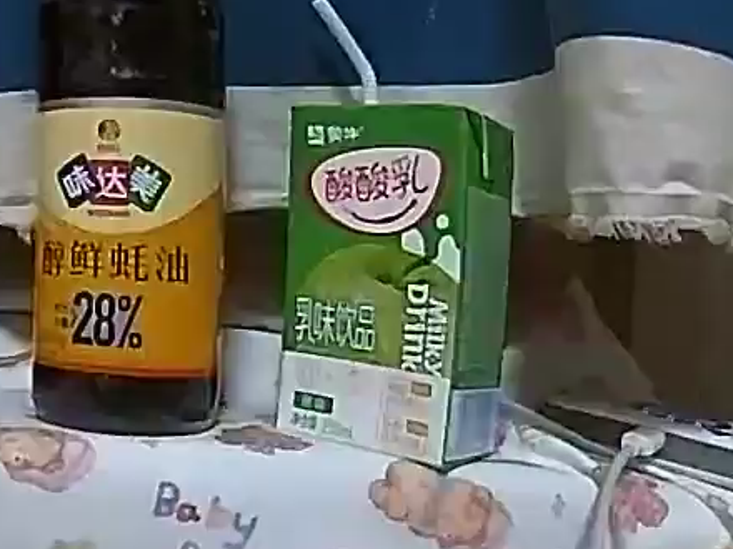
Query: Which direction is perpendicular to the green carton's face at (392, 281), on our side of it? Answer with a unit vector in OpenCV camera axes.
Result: x=-0.49, y=-0.06, z=-0.87
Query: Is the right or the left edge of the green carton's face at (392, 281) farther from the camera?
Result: left
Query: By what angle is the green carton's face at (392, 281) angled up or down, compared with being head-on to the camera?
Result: up by 4°
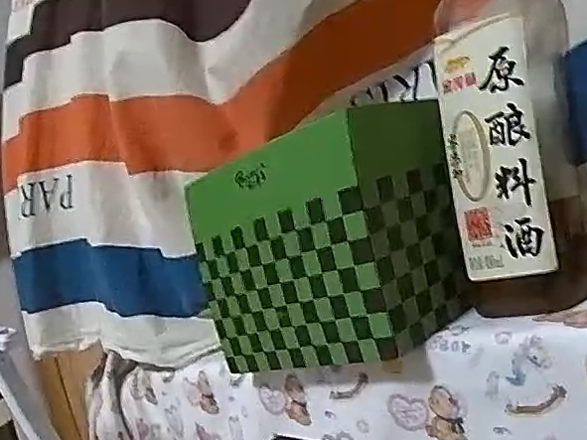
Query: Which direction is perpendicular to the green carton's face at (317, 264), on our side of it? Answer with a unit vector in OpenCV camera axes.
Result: x=-0.72, y=0.22, z=-0.66
